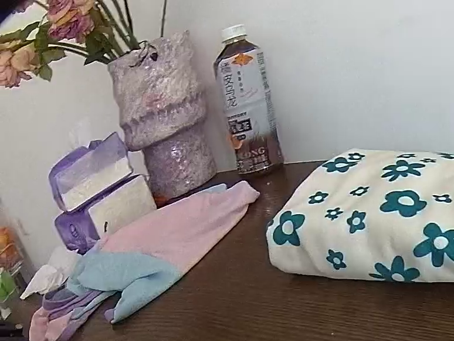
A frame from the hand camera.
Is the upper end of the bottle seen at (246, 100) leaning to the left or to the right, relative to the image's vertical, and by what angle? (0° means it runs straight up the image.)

left by 10 degrees

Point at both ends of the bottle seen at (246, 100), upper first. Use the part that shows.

(235, 25) and (261, 175)

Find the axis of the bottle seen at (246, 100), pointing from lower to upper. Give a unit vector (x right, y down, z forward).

(-0.29, -0.93, -0.22)

